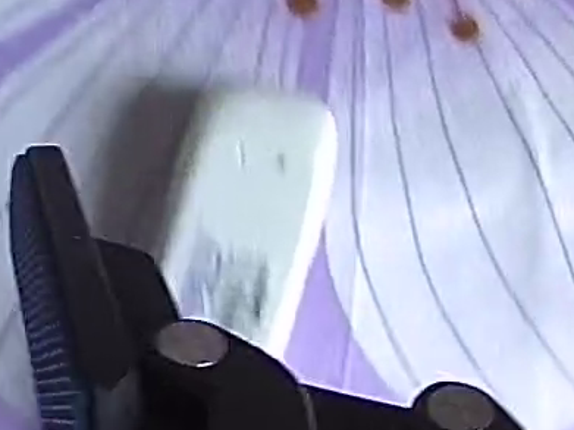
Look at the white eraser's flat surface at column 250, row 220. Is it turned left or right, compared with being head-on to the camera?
Right

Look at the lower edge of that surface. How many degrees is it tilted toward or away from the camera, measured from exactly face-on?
0°

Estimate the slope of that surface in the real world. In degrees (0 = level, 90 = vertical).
4°

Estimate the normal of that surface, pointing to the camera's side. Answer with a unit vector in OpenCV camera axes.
[0.19, 0.00, -0.98]

